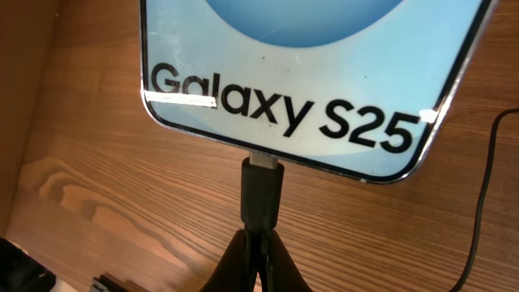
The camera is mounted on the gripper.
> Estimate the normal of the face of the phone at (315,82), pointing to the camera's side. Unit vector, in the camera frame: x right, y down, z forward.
x=-0.29, y=0.29, z=-0.91
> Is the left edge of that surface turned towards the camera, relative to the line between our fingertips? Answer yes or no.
No
